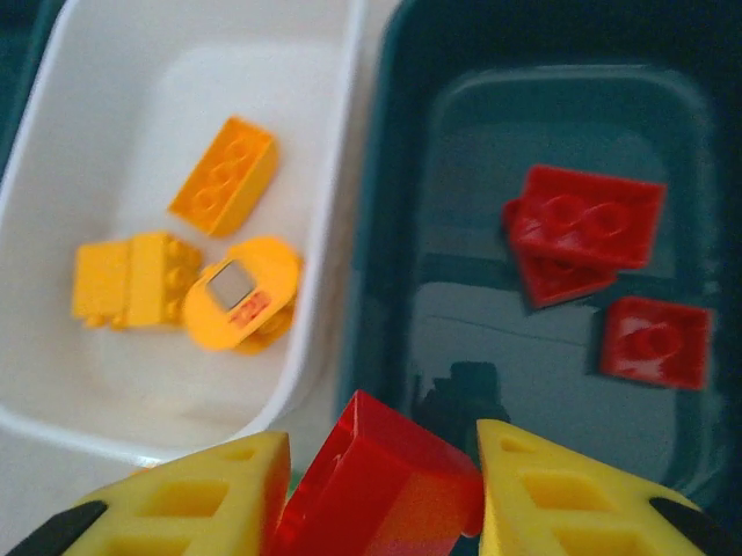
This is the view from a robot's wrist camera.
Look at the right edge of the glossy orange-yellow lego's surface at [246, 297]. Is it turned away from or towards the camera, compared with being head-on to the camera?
towards the camera

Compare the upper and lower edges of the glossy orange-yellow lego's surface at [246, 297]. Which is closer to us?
the lower edge

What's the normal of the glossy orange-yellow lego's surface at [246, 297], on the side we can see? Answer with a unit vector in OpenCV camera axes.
x=-0.20, y=-0.21, z=-0.96

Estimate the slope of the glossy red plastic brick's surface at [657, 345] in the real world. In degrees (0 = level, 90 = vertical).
5°

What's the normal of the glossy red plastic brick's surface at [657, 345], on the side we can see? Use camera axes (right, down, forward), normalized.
x=-0.29, y=-0.19, z=-0.94

